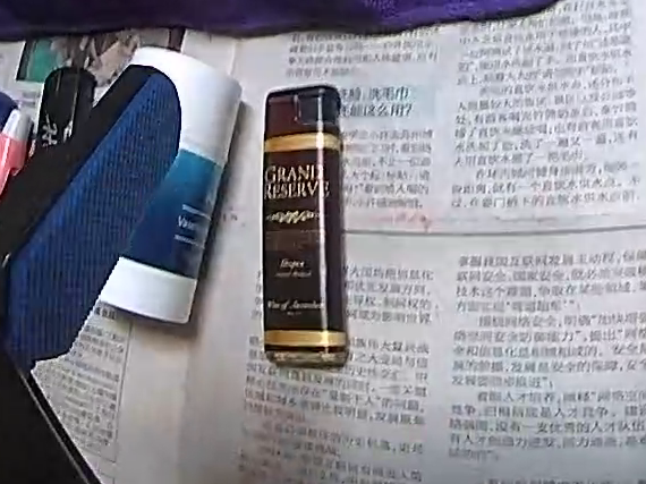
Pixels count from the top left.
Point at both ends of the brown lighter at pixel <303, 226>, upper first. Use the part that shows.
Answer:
<305, 84> and <306, 366>
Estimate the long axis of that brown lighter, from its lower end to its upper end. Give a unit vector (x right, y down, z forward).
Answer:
x=0.01, y=-0.99, z=0.17
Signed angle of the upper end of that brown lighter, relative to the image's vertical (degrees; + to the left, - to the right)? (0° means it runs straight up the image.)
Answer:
0
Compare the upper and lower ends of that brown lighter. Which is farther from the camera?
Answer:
upper
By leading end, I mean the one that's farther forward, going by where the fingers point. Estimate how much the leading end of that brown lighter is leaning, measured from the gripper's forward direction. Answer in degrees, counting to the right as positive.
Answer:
-6
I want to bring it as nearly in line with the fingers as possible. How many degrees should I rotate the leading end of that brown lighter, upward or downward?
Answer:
turn it down by 36°
